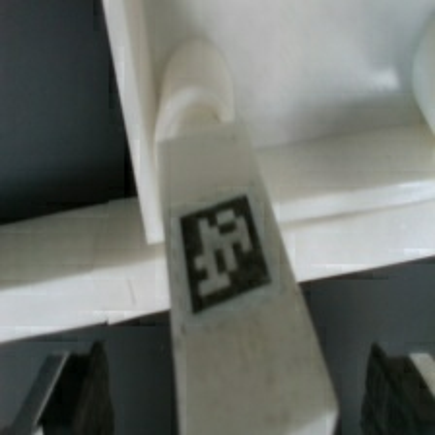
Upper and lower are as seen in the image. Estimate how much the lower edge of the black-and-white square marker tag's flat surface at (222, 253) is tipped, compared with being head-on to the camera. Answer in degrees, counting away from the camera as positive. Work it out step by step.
Normal (right, down, forward): x=-0.07, y=-0.75, z=-0.66
Result: -45
